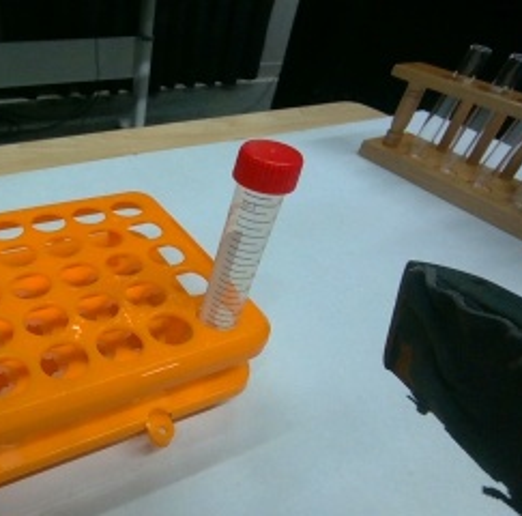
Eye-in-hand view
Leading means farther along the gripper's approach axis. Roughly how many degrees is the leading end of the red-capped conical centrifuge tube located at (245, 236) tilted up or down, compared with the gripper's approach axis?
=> 68 deg down
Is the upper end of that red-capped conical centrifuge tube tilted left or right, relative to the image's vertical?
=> right
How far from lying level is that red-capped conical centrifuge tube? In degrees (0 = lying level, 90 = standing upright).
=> 89 deg
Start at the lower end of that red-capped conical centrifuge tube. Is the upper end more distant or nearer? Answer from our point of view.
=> nearer
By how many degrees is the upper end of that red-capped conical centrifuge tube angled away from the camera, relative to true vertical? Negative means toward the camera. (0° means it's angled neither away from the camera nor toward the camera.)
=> -1
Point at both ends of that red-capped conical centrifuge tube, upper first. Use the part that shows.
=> (274, 141) and (217, 327)
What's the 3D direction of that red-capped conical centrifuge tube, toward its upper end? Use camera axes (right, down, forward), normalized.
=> [0.26, -0.78, -0.58]
